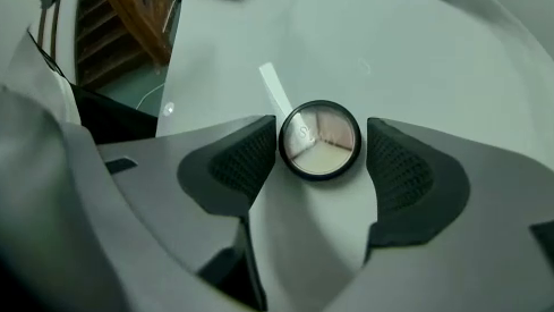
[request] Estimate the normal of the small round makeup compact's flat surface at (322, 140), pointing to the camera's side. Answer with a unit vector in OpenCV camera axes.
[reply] (-0.32, -0.12, -0.94)
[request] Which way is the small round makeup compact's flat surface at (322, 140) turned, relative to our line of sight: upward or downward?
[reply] upward
